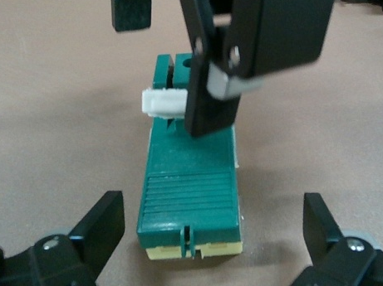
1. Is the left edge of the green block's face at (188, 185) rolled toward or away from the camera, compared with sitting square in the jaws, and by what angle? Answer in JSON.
{"direction": "none", "degrees": 0}
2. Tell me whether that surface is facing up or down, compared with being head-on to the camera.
up
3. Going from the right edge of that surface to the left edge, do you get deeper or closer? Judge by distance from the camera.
deeper
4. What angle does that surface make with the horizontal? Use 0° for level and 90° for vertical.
2 deg
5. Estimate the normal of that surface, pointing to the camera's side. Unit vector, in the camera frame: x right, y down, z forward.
[-0.12, -0.61, -0.78]
